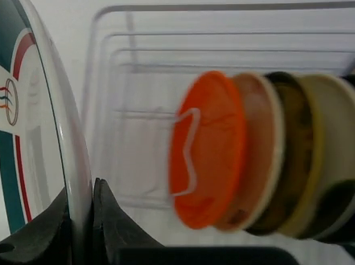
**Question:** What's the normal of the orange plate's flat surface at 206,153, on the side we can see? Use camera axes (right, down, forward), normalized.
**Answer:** x=-0.91, y=-0.07, z=-0.41

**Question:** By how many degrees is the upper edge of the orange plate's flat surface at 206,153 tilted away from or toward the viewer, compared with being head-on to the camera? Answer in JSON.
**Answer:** {"direction": "away", "degrees": 6}

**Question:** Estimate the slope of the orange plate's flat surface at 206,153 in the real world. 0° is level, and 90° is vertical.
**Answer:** 68°

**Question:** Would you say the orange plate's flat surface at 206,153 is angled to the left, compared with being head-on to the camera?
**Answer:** yes

